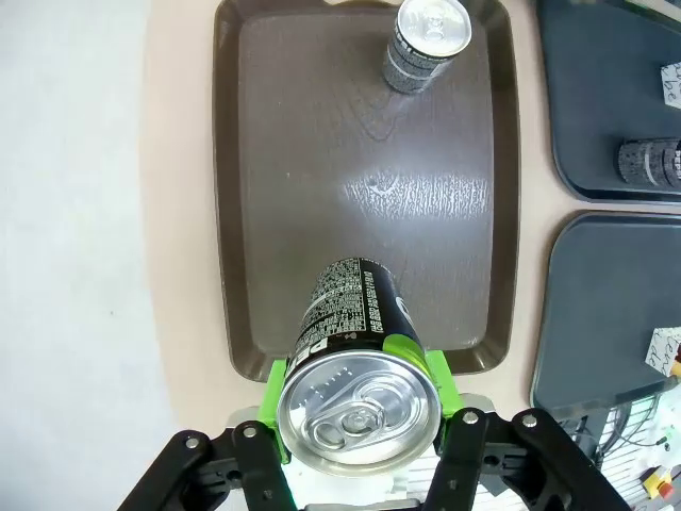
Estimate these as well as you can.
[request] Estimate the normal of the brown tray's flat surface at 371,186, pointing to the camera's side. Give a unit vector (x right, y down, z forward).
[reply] x=0.00, y=0.20, z=-0.98
